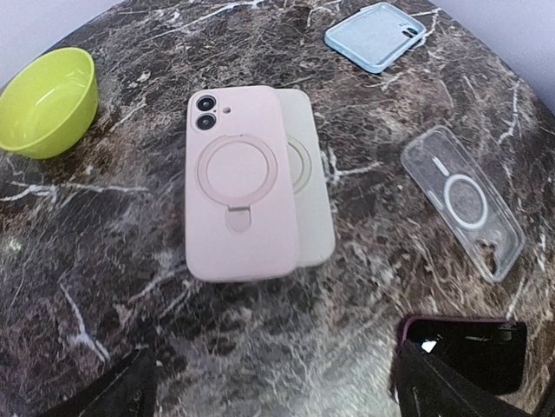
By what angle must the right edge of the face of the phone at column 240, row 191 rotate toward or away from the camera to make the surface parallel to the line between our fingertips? Turn it 3° toward the camera.
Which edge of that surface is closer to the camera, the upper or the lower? The lower edge.
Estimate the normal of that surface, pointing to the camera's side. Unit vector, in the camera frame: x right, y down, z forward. [0.06, -0.31, -0.95]
